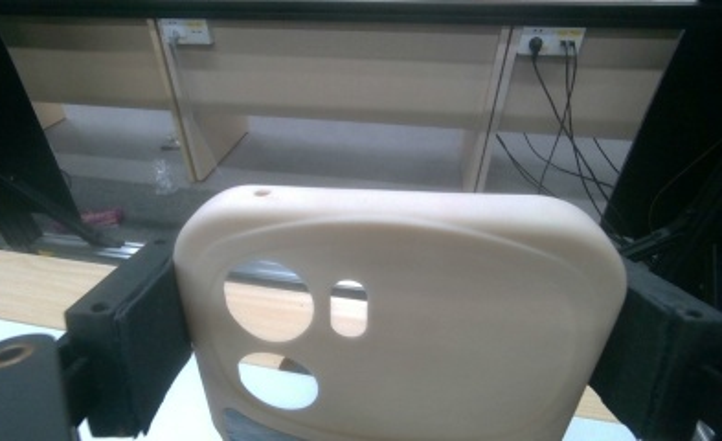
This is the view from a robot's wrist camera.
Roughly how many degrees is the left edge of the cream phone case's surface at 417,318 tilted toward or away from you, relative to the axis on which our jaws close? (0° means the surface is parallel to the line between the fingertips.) 10 degrees away
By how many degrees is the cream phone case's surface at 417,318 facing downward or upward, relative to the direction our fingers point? 4 degrees down
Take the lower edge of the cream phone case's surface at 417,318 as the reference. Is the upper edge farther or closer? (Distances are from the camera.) Closer
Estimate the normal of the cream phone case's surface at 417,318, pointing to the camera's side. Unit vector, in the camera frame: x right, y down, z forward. x=-0.10, y=0.36, z=-0.93
